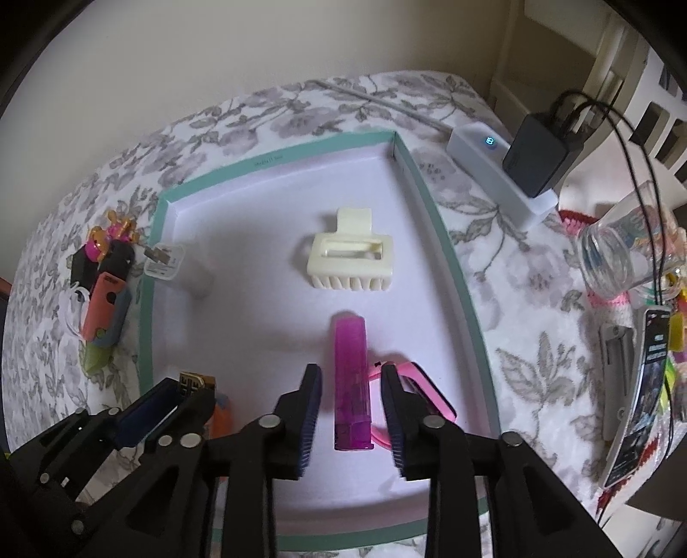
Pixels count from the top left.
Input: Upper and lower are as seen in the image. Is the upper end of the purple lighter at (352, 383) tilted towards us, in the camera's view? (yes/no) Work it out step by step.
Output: Ends: upper (349, 316); lower (355, 450)
Axis, lower to upper (right, down, forward): [-0.02, -0.74, 0.67]
Result: no
